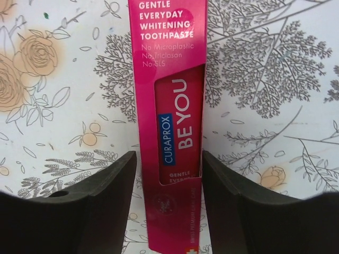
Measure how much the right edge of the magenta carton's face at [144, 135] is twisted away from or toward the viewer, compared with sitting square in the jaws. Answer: away from the viewer by 3°
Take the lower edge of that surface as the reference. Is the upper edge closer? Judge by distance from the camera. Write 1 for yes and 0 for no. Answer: 1
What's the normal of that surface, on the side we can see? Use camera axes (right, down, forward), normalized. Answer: x=0.05, y=0.30, z=-0.95
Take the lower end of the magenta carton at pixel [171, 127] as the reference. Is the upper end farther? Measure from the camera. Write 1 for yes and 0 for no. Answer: 0
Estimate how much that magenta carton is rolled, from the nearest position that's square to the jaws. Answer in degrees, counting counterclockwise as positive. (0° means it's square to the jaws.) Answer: -1
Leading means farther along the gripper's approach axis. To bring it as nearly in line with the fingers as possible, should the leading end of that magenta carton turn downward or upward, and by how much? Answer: turn it downward by 58°
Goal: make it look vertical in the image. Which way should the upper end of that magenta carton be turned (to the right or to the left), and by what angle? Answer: turn it to the left by 1°
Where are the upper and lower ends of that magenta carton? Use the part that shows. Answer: [173, 0] and [168, 253]
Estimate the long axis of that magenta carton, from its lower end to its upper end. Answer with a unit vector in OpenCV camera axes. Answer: x=0.02, y=-0.95, z=-0.30
